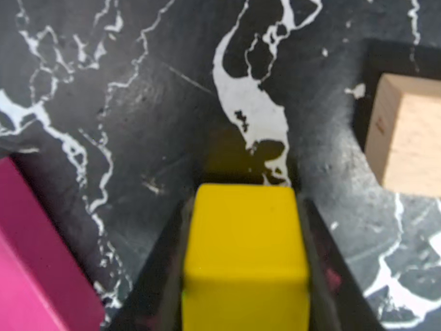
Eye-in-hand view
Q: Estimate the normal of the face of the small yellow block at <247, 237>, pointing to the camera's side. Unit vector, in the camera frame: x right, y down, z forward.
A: x=-0.01, y=-0.74, z=-0.68
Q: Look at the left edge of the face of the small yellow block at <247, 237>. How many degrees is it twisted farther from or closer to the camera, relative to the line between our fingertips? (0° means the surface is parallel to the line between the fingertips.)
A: 2° closer to the camera
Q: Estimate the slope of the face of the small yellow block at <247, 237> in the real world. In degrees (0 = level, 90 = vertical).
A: 81°
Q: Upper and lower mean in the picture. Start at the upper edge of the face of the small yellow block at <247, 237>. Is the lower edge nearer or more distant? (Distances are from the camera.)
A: Nearer
